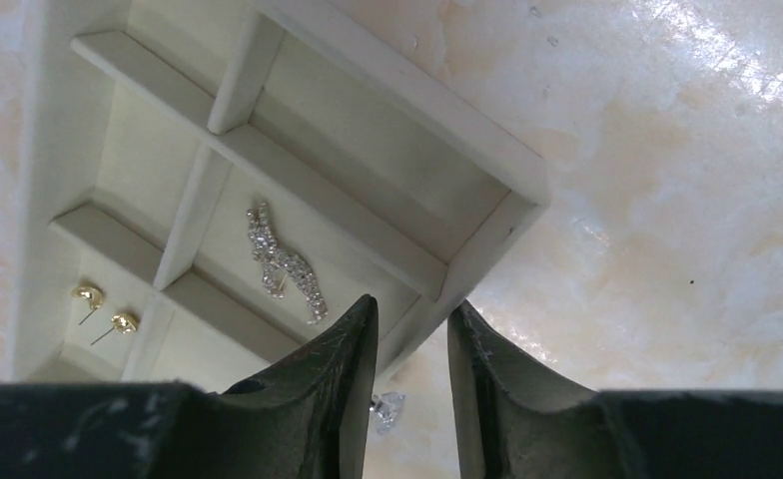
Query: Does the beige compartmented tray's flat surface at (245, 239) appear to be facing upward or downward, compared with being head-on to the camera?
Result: downward
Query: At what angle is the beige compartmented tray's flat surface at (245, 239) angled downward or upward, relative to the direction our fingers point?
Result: upward by 22°
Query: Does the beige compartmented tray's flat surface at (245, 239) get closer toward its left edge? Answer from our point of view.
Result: nope
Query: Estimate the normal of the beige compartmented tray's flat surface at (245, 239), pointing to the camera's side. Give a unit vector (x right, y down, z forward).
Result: (-0.28, 0.45, -0.85)
